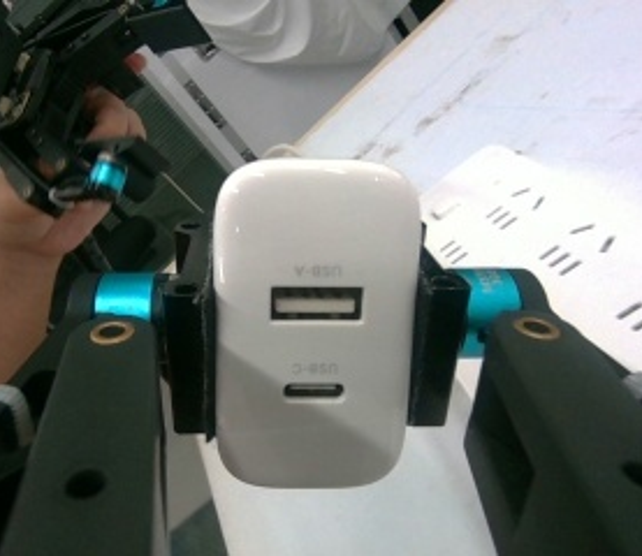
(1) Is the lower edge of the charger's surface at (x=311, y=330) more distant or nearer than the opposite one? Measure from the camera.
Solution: More distant.
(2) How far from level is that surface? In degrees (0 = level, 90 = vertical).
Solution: 71 degrees.
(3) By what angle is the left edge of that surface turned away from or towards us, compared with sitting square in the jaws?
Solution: Away by 2 degrees.
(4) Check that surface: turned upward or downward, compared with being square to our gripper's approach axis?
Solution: Up.
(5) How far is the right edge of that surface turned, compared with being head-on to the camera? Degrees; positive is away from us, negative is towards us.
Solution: 4
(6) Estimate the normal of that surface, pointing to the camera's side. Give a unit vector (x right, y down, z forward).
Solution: (0.09, 0.17, -0.98)
